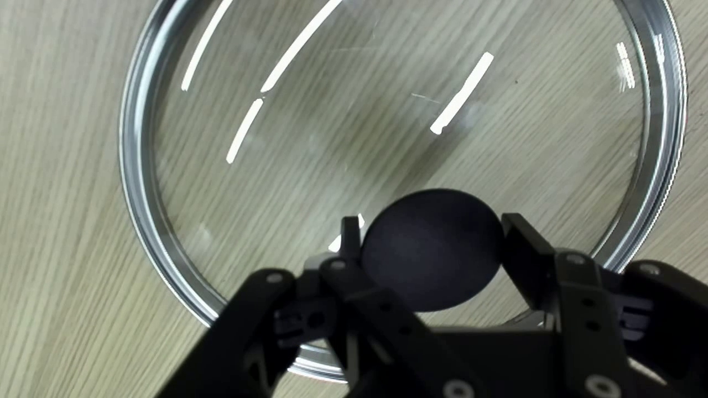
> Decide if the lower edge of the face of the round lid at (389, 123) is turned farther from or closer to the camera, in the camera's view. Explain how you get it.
Normal (right, down, forward): (0.07, 0.47, -0.88)
Result: farther from the camera
